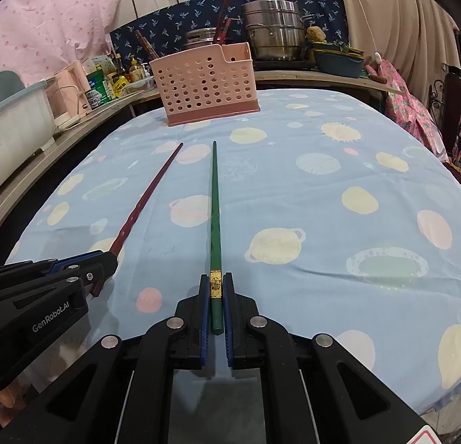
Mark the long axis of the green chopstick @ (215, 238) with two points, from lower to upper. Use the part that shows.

(216, 335) and (214, 141)

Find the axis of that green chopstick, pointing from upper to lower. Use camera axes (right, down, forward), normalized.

[0.06, 0.67, -0.74]

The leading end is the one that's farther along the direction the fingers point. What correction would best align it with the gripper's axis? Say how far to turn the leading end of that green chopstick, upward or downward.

Turn it 29° down

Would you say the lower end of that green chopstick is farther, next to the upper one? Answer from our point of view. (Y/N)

N

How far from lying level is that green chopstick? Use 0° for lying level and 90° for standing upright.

3°

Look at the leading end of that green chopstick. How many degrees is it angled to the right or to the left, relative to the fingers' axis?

1° left

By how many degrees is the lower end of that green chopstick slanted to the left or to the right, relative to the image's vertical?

1° right

